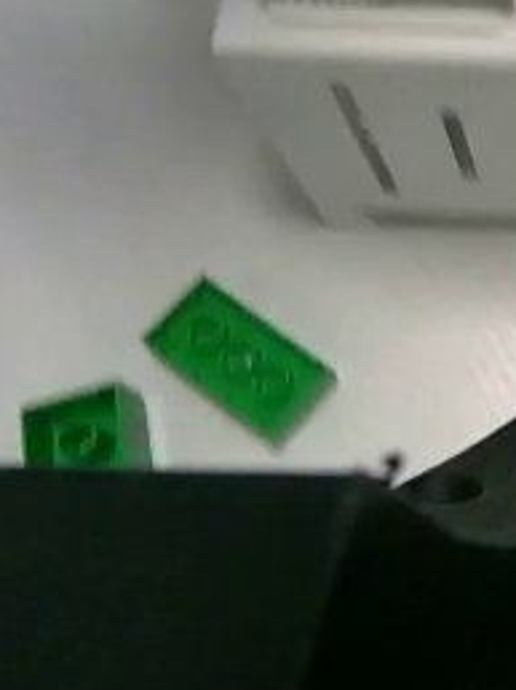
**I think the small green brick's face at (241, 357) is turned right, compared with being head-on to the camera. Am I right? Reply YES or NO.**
NO

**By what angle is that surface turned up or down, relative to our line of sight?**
Up by 17 deg

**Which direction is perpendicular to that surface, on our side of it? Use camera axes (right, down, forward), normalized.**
(-0.35, -0.28, -0.89)

